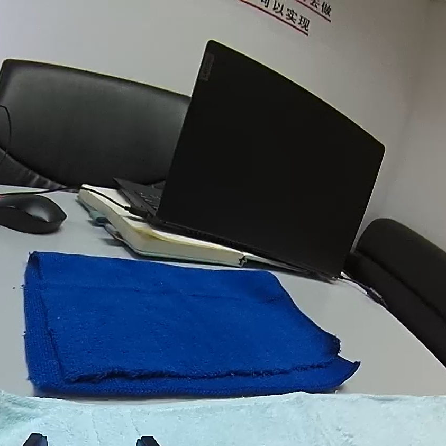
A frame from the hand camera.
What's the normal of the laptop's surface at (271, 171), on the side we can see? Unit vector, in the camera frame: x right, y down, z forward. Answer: x=0.46, y=0.29, z=-0.84
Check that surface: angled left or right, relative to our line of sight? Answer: right
